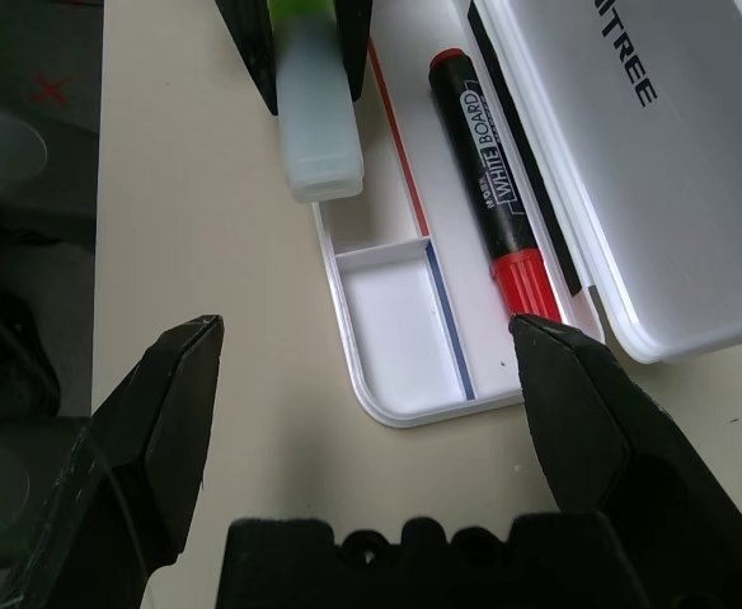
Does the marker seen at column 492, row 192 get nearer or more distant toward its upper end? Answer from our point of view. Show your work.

Ends: upper column 443, row 51; lower column 537, row 326
Axis, lower to upper (right, down, forward): x=-0.23, y=-0.94, z=0.26
Result: more distant

